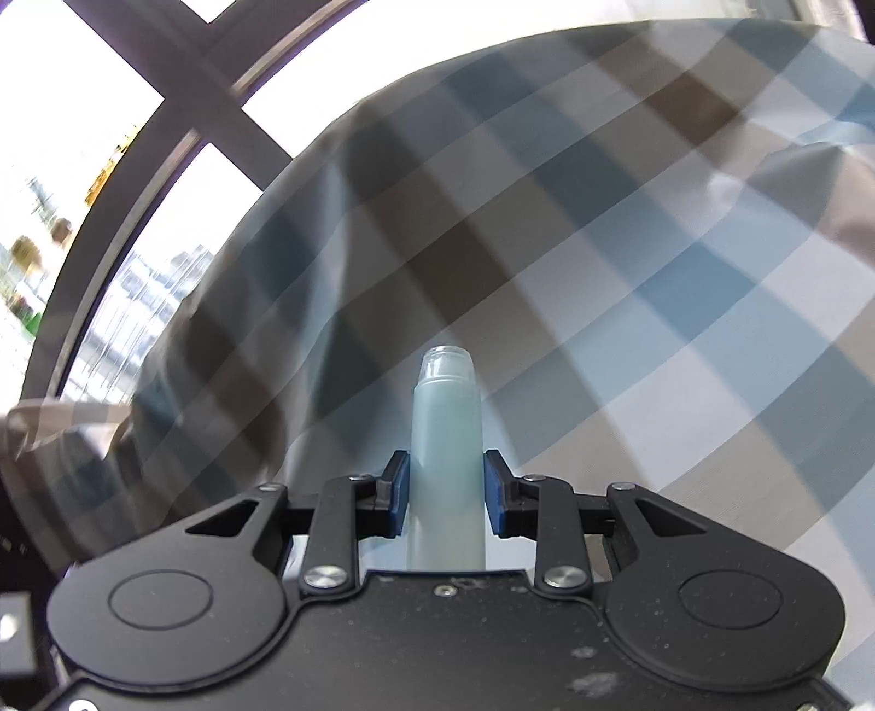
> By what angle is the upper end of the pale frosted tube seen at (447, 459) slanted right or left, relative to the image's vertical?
1° left.
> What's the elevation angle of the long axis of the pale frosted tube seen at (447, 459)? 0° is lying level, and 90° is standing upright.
9°.
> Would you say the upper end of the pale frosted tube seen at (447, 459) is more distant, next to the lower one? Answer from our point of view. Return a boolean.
True
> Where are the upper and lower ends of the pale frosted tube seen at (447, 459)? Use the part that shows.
(445, 345) and (449, 571)
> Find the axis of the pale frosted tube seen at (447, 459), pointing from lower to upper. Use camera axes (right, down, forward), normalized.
(0.00, -0.82, 0.57)
